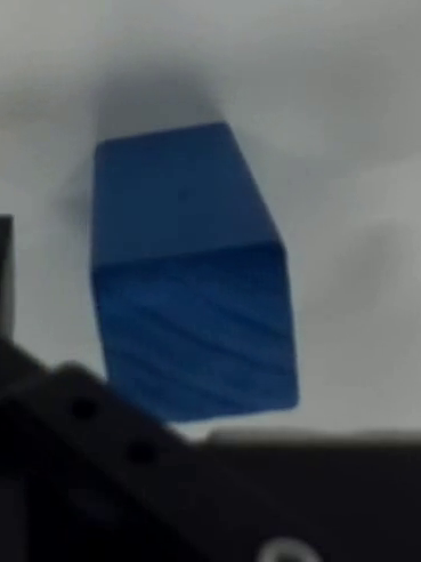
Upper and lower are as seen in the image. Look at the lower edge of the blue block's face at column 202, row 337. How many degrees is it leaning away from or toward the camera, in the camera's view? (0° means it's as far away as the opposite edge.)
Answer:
away from the camera by 27 deg
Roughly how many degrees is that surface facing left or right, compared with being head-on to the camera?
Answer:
right by 4 deg
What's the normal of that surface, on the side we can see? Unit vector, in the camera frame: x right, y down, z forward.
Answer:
x=0.07, y=0.40, z=-0.91
